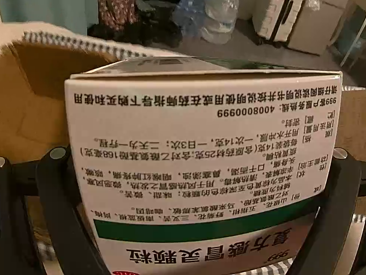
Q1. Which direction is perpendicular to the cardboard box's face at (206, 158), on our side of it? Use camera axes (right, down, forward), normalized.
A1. x=0.11, y=0.31, z=-0.94

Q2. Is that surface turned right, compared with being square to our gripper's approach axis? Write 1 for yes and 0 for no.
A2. 1

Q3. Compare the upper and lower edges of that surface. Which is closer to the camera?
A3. the upper edge

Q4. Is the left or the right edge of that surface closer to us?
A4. the left edge

